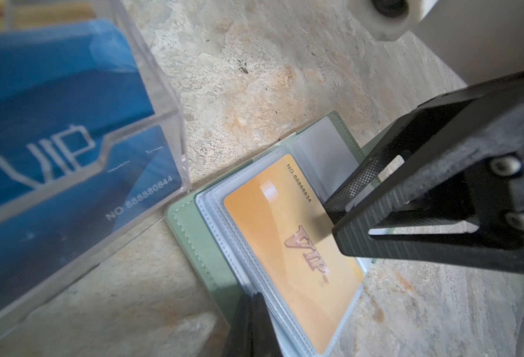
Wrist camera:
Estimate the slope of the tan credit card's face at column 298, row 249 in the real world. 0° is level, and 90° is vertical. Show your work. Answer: Normal (right, down, forward): x=0.49, y=-0.31, z=-0.82
Up: x=0.49, y=-0.32, z=-0.81
Result: 1 degree
